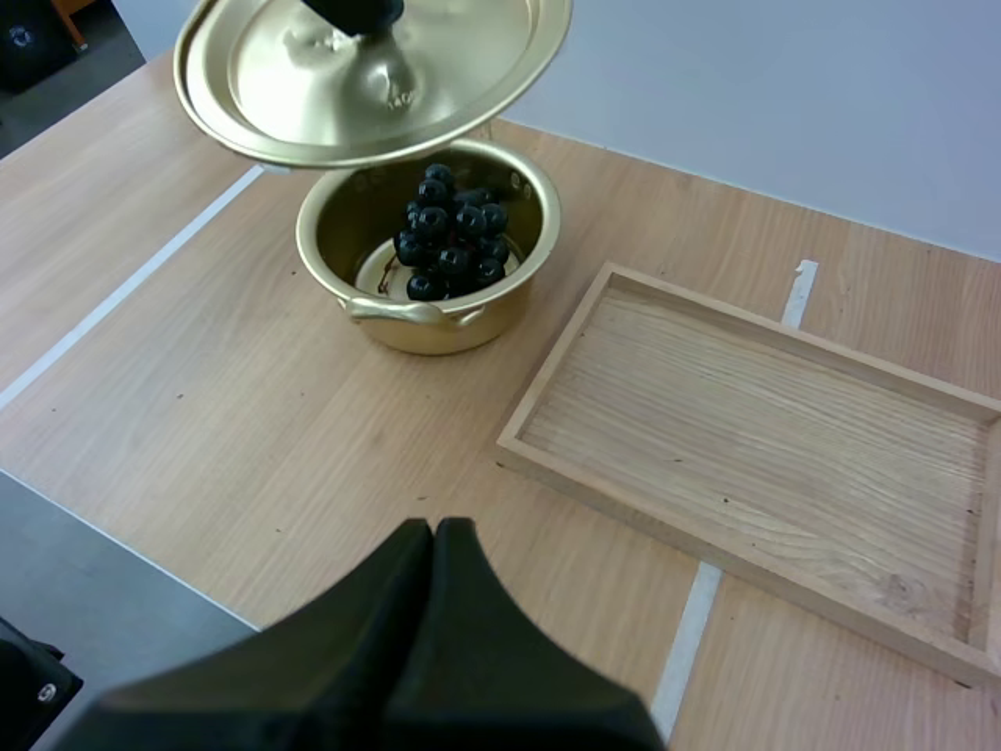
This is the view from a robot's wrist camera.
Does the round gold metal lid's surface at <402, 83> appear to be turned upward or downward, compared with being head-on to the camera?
up
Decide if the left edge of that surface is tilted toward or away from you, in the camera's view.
away
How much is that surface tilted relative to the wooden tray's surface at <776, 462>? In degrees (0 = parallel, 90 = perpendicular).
13 degrees
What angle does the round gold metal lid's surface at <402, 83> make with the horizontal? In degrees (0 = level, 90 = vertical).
13 degrees
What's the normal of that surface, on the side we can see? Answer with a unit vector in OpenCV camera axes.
[-0.11, -0.36, -0.93]
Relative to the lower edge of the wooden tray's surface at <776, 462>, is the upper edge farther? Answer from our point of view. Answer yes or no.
yes
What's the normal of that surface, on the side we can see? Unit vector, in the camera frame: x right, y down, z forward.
[-0.04, -0.55, -0.83]
